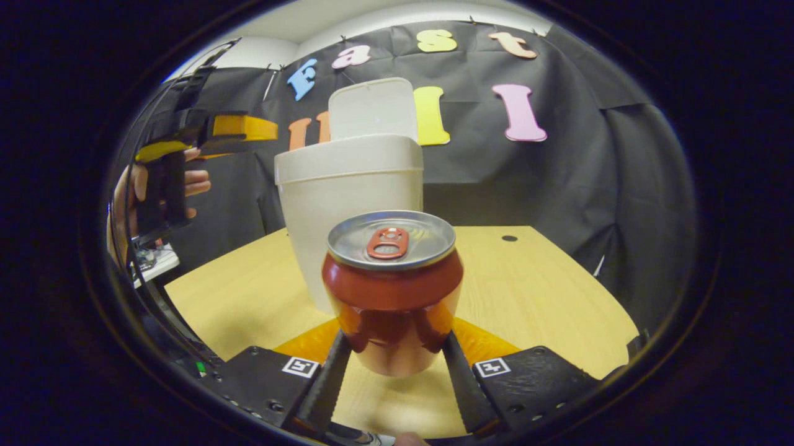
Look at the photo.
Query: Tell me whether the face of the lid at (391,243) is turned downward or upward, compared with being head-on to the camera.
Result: Up
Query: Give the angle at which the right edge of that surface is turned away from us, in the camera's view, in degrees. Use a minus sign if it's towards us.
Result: -4
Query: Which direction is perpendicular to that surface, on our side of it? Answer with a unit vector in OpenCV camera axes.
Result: [-0.03, -0.88, -0.47]
